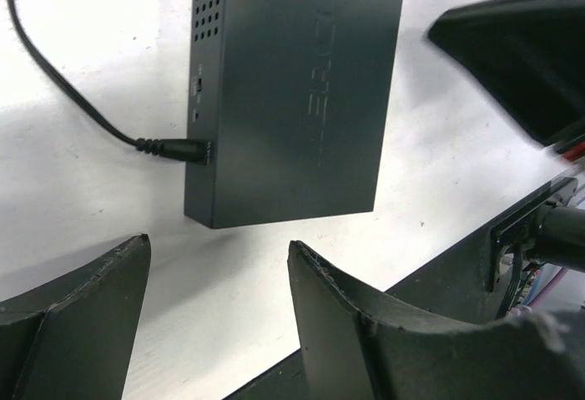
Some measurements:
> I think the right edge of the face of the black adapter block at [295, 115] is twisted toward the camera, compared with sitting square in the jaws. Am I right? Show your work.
Normal (right, down, forward): [0.66, 0.20, -0.72]
Line between the fingertips: [0.99, 0.01, 0.16]
Result: no
